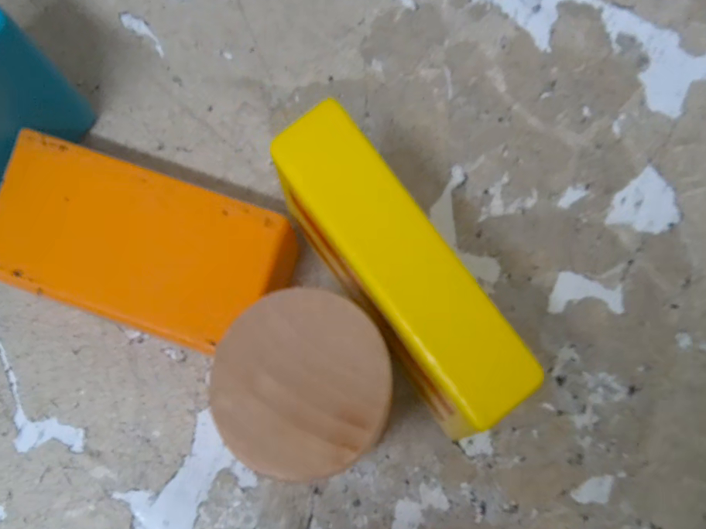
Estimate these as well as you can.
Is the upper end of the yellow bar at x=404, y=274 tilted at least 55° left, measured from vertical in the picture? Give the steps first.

Ends: upper x=287, y=124; lower x=511, y=412
Result: no

